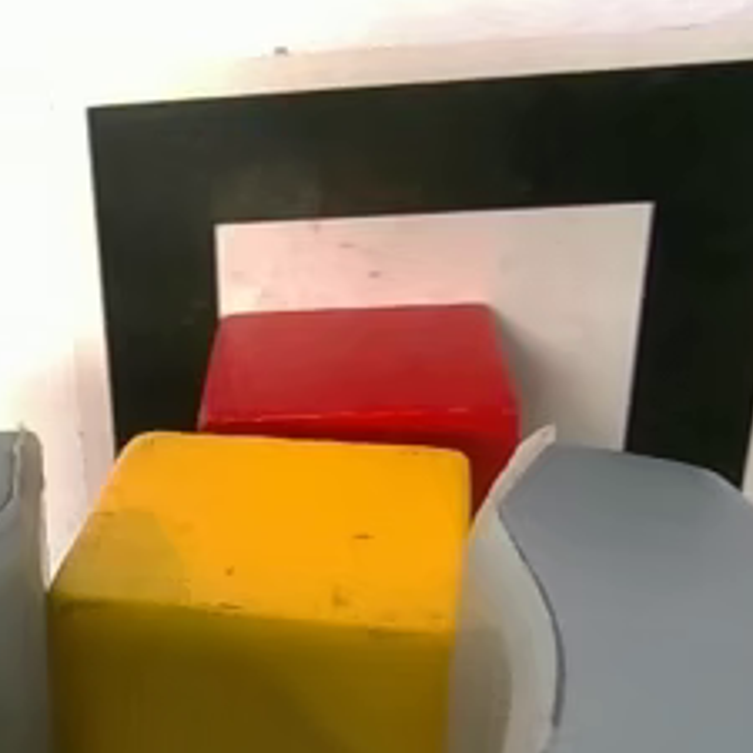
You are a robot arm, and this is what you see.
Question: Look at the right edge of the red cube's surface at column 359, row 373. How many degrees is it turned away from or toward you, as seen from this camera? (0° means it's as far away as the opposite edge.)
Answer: 3° toward

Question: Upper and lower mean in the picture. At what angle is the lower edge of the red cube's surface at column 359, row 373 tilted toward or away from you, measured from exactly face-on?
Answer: 70° toward

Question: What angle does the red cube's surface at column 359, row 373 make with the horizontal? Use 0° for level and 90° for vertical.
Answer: 89°

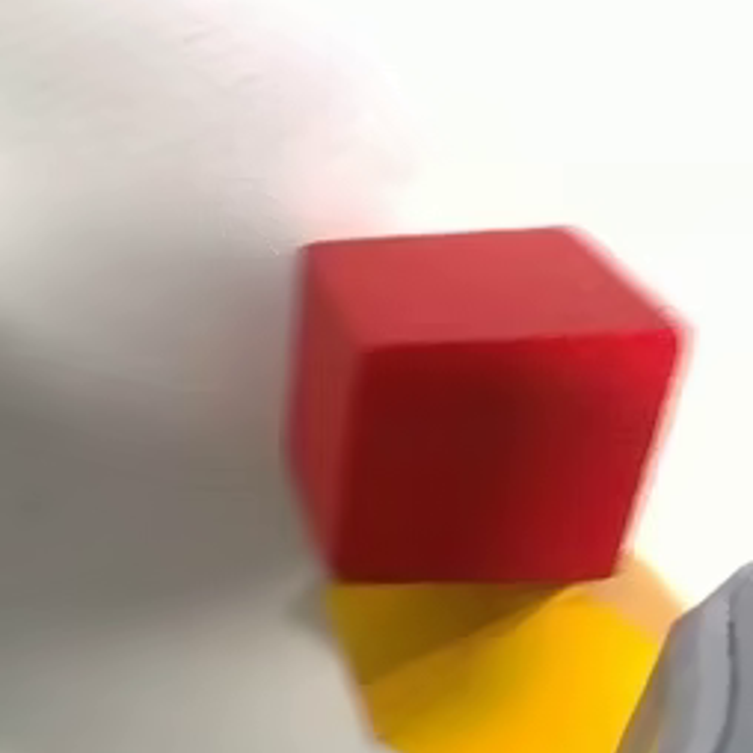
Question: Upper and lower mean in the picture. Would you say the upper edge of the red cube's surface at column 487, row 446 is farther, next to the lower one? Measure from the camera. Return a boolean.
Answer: false

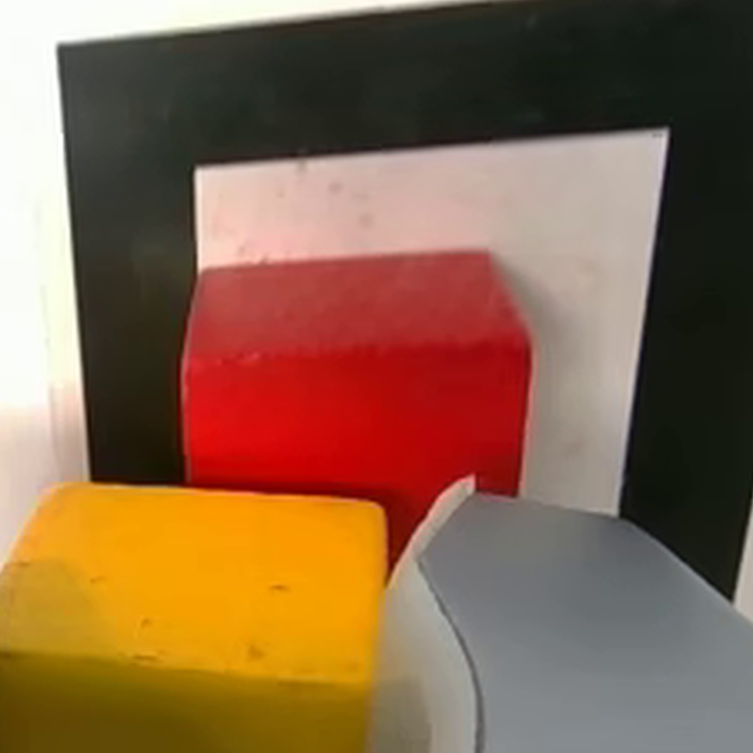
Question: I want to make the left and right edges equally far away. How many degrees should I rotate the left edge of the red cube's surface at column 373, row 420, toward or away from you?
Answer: turn it 2° away from me

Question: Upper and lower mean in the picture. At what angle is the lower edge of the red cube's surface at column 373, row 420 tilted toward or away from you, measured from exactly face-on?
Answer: 12° away

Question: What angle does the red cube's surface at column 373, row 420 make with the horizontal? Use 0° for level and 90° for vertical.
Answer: 10°

